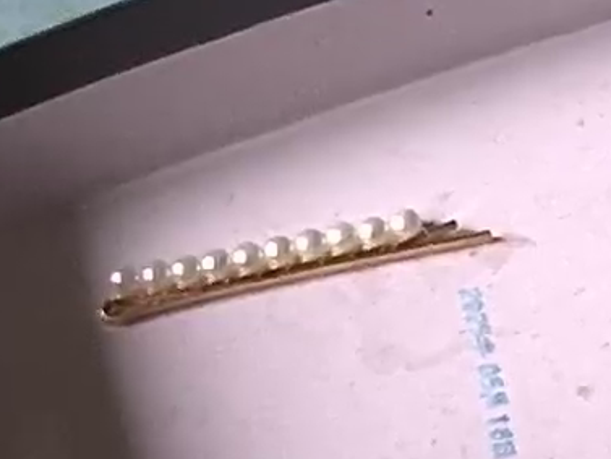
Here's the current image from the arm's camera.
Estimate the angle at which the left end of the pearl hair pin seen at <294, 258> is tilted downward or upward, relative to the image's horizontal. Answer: 12 degrees downward.
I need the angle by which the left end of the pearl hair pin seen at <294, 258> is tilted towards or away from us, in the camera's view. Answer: 1 degree away from us.
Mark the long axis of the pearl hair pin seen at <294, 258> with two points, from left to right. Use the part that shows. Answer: <96, 300> and <494, 217>
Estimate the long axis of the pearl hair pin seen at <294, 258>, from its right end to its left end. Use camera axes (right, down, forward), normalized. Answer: [-0.98, 0.20, 0.00]
